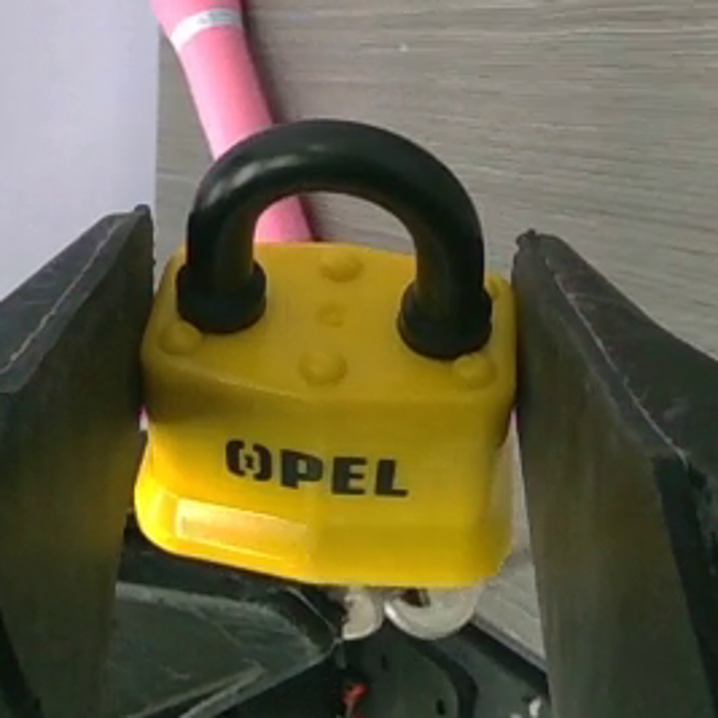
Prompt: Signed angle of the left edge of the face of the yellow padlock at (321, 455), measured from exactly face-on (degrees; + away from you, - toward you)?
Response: 5

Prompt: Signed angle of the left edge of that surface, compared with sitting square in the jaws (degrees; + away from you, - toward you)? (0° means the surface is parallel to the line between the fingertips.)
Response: 3

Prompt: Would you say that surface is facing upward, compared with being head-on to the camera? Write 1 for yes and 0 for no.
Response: 0

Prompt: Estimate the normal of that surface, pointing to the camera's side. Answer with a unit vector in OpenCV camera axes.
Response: [-0.04, 0.52, -0.85]

